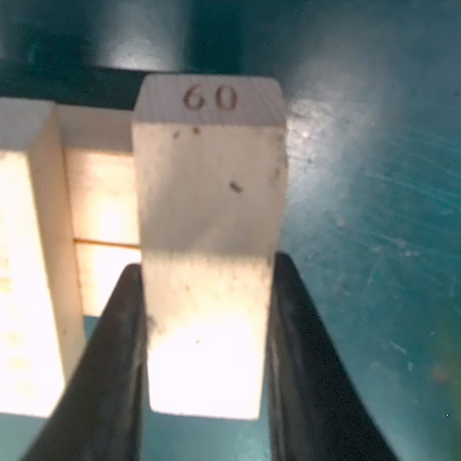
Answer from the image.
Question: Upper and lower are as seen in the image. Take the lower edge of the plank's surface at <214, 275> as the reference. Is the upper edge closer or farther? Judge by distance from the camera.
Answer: Closer

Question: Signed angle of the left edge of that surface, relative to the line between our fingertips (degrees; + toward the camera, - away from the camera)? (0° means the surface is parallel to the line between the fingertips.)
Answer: -4

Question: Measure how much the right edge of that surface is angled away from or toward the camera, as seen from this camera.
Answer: 2 degrees toward the camera

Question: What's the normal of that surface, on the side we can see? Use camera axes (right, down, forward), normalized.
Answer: (0.01, 0.73, -0.68)

